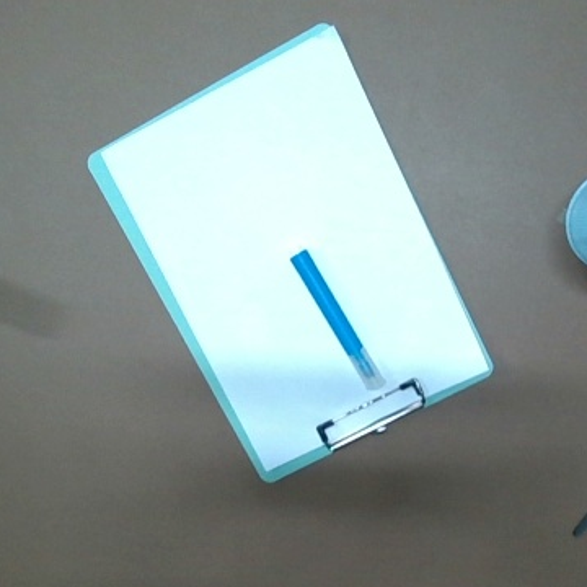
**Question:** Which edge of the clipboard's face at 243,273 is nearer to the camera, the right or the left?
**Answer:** the right edge

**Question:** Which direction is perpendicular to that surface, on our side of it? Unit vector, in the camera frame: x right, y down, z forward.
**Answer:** x=-0.10, y=0.03, z=-0.99

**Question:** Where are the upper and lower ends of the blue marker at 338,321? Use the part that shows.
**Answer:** 297,253 and 378,388

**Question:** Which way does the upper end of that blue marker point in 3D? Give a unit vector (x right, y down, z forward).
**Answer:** x=-0.52, y=-0.85, z=-0.05

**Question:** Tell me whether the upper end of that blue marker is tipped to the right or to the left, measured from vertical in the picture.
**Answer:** to the left

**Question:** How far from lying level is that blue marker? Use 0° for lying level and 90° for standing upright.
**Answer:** 4 degrees

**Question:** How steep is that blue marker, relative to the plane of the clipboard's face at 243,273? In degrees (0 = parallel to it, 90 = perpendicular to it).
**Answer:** 4 degrees

